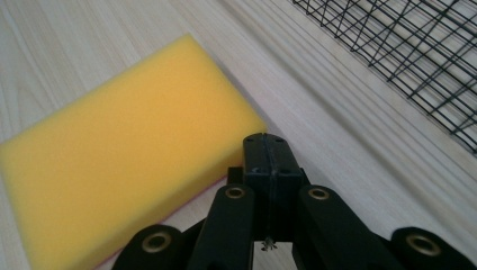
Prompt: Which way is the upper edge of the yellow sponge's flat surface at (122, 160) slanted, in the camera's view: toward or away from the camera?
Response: away

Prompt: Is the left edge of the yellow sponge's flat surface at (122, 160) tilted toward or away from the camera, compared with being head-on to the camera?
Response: away

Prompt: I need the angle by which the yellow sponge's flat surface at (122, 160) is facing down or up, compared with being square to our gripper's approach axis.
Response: up by 39°

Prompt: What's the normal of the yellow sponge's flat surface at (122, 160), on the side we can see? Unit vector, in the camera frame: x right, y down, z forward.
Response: (-0.08, -0.35, -0.93)

